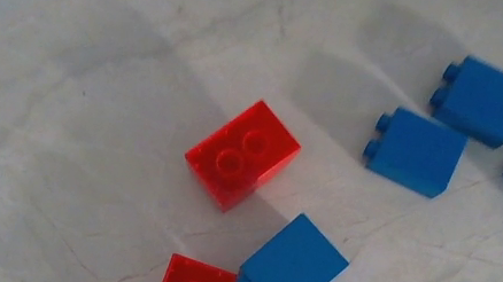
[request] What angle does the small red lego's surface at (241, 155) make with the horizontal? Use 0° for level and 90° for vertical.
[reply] 2 deg
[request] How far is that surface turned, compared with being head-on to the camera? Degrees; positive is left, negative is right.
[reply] -1
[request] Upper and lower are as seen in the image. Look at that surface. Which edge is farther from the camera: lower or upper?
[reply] upper
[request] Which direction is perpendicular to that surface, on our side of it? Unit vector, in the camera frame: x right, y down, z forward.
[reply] [0.04, -0.40, -0.92]
